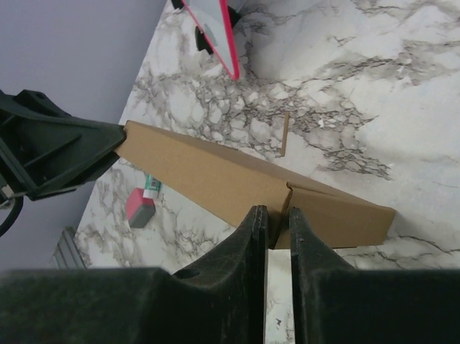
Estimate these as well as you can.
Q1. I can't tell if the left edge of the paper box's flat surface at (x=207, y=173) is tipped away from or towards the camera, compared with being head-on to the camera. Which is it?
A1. away

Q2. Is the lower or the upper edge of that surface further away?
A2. upper

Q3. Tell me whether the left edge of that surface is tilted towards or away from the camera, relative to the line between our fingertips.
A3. away

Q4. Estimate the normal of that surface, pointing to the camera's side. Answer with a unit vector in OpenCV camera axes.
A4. x=-0.73, y=-0.18, z=-0.66

